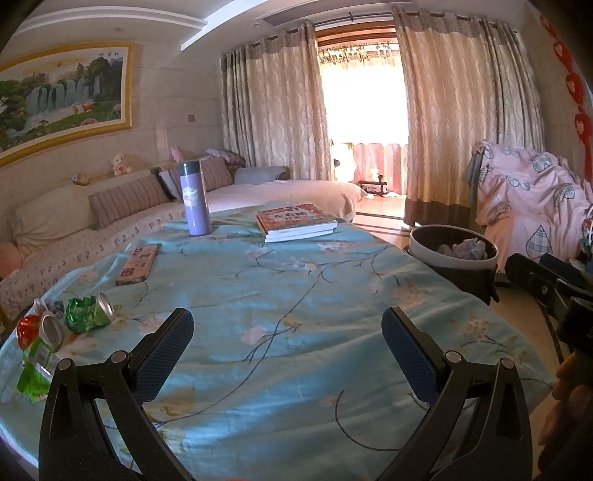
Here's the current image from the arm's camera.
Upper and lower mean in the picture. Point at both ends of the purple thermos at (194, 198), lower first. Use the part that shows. (201, 236) and (188, 161)
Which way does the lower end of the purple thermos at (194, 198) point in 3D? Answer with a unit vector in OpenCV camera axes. x=0.09, y=0.94, z=0.34
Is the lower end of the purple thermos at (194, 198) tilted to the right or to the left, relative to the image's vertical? Right
